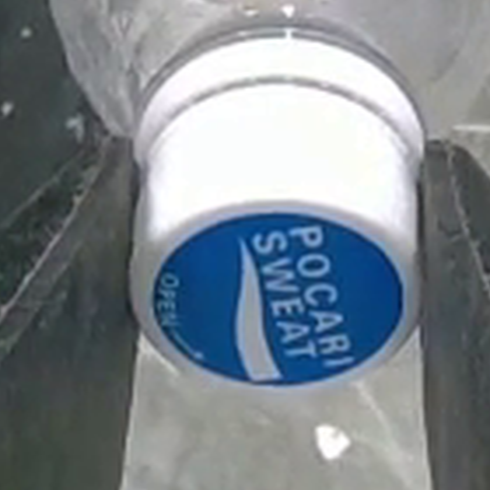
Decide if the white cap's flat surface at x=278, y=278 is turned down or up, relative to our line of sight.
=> Down
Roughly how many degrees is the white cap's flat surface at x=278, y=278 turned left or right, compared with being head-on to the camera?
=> Right by 2 deg
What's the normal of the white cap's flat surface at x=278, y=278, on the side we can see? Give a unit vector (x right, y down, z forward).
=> [0.00, 0.62, -0.78]
